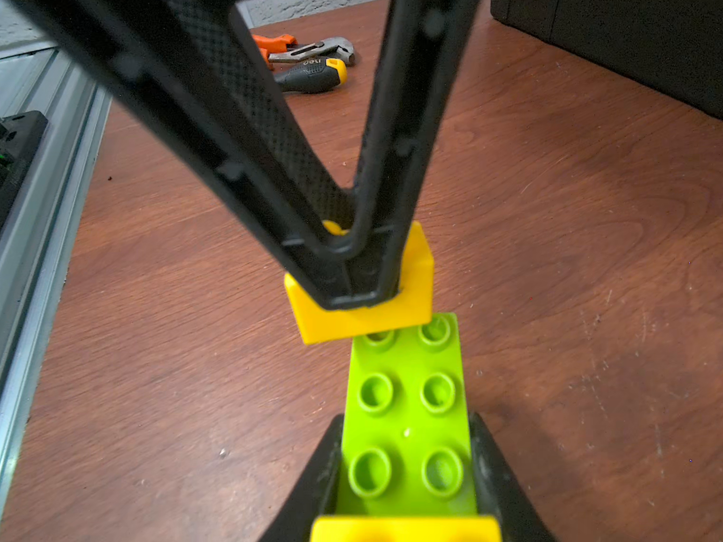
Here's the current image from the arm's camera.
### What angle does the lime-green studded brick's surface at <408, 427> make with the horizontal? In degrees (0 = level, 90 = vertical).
8 degrees.

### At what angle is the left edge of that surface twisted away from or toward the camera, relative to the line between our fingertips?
0 degrees.

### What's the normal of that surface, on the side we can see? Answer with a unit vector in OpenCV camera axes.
(-0.12, -0.50, -0.85)

